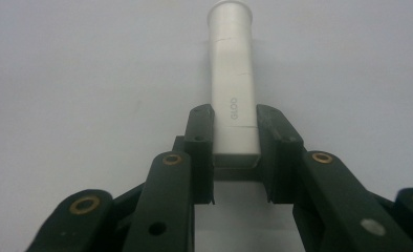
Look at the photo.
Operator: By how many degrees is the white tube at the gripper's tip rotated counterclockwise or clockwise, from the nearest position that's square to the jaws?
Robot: counterclockwise by 2 degrees
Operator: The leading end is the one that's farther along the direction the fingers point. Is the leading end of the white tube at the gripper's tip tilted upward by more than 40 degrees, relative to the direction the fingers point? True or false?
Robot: true
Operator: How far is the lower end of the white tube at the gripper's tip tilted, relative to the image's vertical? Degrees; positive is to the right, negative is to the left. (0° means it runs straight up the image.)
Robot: 3
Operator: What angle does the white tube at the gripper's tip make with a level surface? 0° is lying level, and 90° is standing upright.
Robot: 6 degrees
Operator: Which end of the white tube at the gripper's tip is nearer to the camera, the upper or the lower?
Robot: the lower end
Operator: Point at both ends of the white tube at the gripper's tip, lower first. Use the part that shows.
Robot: (237, 168) and (227, 0)
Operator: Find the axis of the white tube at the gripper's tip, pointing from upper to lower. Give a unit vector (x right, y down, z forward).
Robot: (0.00, 0.92, -0.38)
